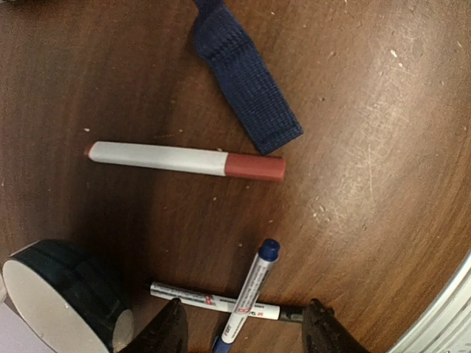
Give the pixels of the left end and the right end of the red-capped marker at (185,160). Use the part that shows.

(85,149) and (284,172)

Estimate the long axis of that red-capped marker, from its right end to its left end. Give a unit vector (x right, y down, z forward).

[-0.98, -0.13, 0.13]

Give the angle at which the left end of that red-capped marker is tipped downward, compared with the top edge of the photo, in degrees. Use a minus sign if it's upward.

-6

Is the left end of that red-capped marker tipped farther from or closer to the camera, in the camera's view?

farther

